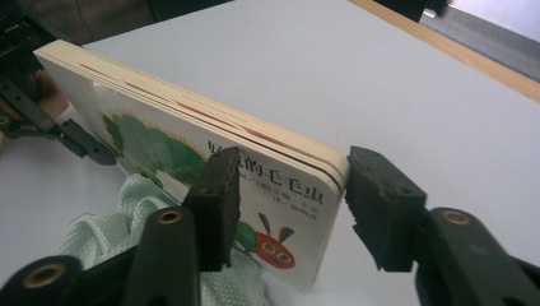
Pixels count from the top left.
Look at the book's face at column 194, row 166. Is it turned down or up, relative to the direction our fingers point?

down

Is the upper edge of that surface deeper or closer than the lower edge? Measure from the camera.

closer

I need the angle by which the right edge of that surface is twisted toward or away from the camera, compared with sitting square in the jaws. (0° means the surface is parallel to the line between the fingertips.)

32 degrees toward

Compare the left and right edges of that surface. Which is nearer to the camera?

right

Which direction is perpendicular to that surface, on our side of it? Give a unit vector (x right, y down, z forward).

x=-0.52, y=0.59, z=-0.62

